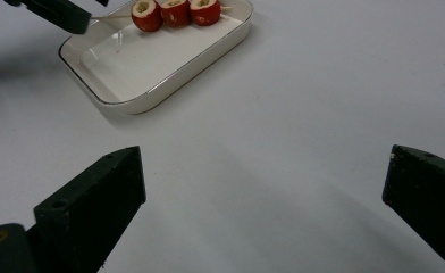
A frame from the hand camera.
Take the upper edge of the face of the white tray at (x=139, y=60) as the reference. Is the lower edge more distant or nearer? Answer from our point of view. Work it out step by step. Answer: Normal (right, down, forward): (-0.25, -0.57, -0.78)
Result: nearer
